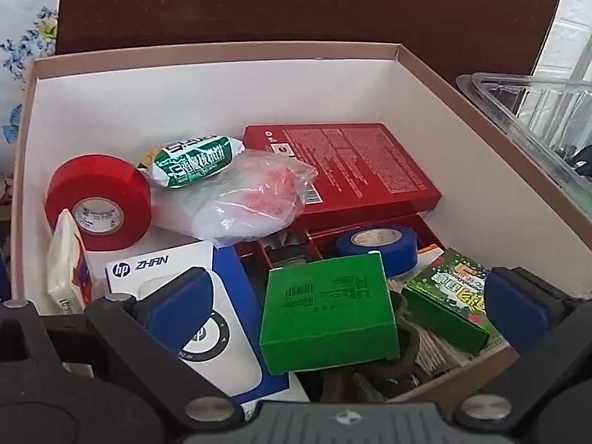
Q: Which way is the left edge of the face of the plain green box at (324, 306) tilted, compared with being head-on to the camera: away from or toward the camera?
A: away from the camera
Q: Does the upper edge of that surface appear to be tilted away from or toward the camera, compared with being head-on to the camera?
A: away from the camera
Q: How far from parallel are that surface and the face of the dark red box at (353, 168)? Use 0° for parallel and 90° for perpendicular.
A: 31°
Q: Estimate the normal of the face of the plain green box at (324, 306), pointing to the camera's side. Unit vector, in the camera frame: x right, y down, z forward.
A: [-0.19, -0.86, -0.46]
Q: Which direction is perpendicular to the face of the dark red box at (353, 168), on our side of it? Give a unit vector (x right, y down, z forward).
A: [0.25, -0.67, -0.70]
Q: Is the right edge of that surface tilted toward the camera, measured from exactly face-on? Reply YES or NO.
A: NO
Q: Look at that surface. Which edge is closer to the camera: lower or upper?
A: the lower edge
